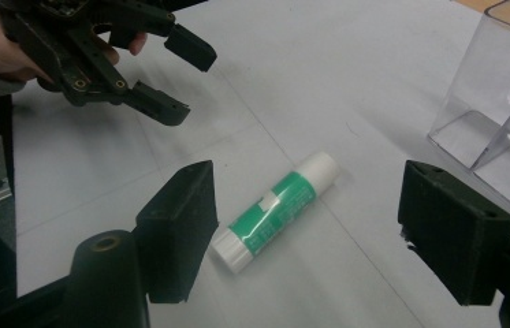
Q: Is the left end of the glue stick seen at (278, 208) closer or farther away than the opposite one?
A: Closer.
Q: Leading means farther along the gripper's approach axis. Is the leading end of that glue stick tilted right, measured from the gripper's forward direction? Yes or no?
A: Yes.
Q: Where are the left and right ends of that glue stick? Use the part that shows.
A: (222, 259) and (331, 159)
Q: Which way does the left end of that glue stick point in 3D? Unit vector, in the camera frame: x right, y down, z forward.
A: [-0.74, 0.60, -0.32]
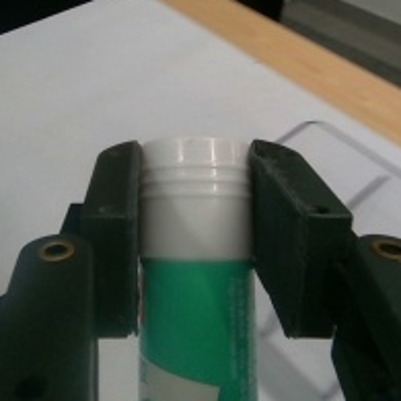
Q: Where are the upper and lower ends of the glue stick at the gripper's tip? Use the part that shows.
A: (194, 137) and (199, 400)
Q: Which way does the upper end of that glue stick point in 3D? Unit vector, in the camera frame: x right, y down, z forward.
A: [-0.02, -0.99, 0.15]
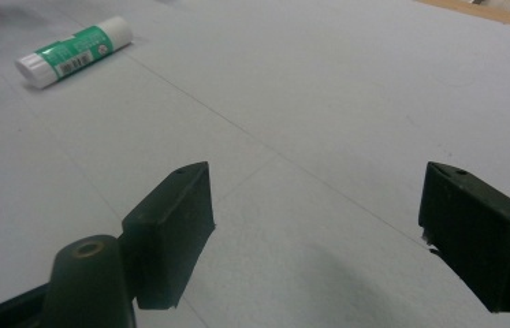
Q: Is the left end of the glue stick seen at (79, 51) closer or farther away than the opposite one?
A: Closer.
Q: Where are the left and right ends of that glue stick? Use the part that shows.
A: (23, 79) and (129, 25)
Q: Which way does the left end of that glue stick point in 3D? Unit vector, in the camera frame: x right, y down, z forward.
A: [-0.53, 0.67, -0.52]
